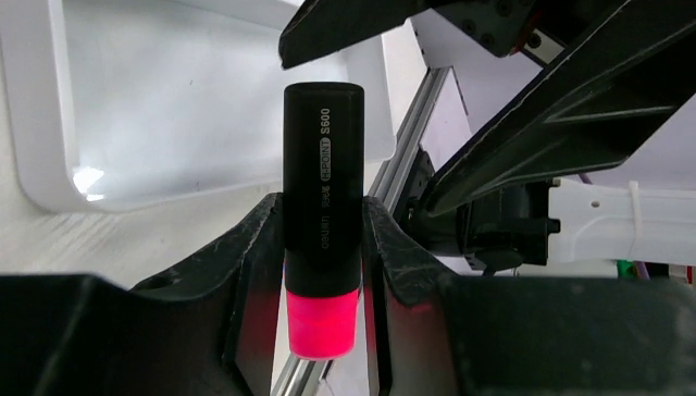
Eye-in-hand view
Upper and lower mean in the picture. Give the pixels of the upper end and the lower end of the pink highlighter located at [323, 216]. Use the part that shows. [323, 82] and [323, 359]
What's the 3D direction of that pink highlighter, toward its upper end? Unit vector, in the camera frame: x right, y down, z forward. x=0.02, y=-0.91, z=-0.42
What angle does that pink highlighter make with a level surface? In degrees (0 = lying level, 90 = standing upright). 15 degrees
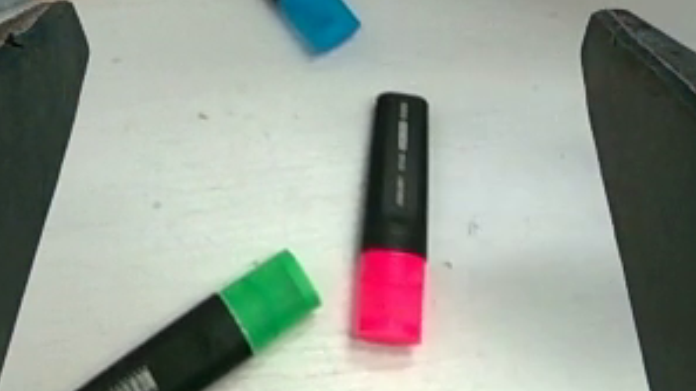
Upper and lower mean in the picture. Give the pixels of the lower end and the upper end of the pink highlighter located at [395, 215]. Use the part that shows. [386, 346] and [404, 93]
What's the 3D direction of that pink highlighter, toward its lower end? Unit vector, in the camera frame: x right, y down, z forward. x=-0.10, y=0.92, z=-0.38
